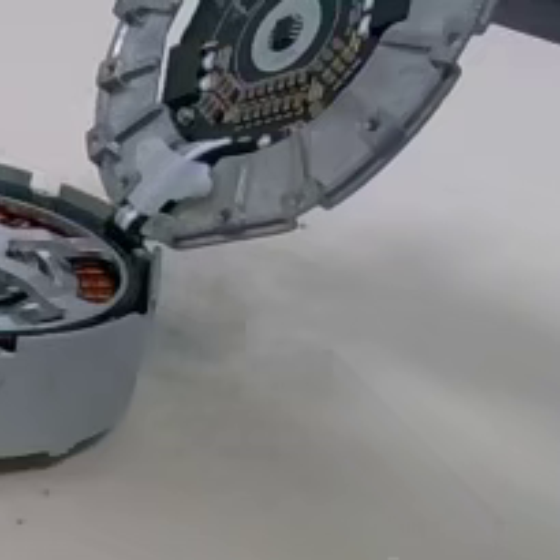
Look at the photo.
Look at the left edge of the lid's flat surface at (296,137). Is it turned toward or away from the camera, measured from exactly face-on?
Away from the camera.
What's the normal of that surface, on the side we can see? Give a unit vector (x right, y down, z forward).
x=-0.24, y=0.05, z=-0.97
